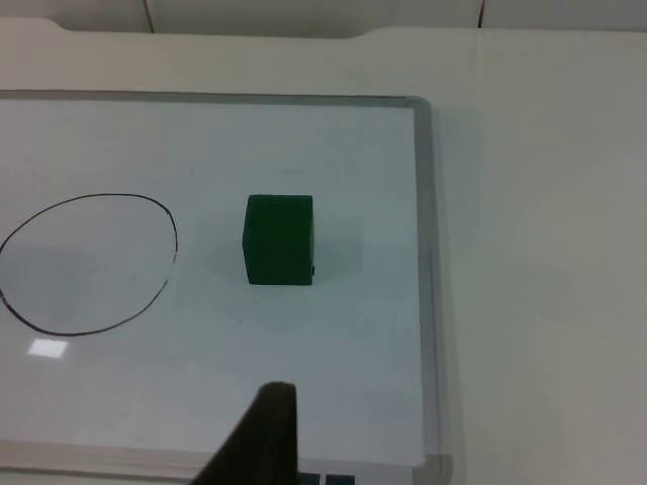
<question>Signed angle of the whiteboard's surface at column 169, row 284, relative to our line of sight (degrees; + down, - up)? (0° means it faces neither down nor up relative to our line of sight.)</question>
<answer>-39</answer>
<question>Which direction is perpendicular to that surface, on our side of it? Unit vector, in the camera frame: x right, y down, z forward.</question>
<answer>(-0.04, -0.66, -0.75)</answer>
